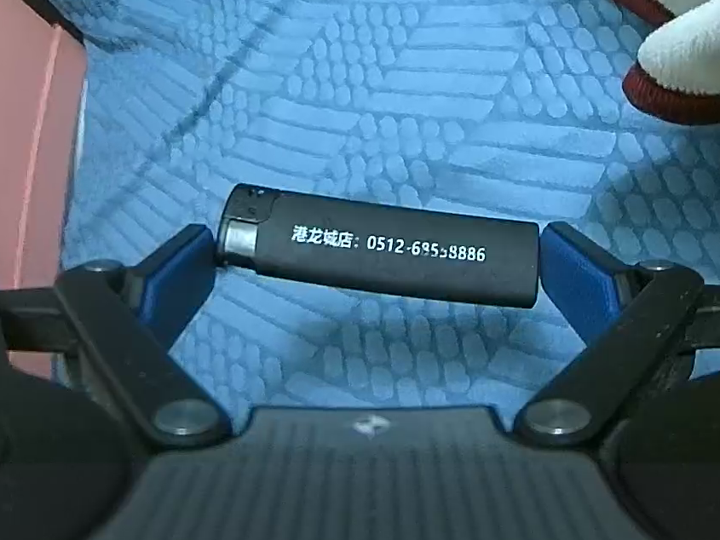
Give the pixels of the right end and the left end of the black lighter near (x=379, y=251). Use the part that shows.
(x=541, y=272) and (x=218, y=222)
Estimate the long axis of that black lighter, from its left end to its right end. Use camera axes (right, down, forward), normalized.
x=0.98, y=0.16, z=-0.06
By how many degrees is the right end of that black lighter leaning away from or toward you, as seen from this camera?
2° toward
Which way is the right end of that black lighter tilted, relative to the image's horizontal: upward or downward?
down
